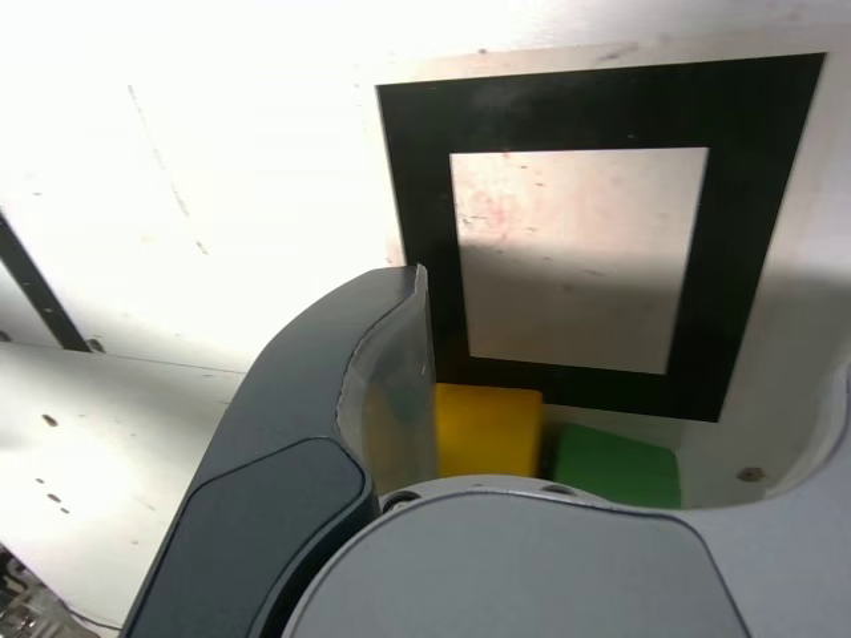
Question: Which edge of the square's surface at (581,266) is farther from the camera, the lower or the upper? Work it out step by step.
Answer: Normal (right, down, forward): x=-0.28, y=0.59, z=-0.76
Result: the lower edge

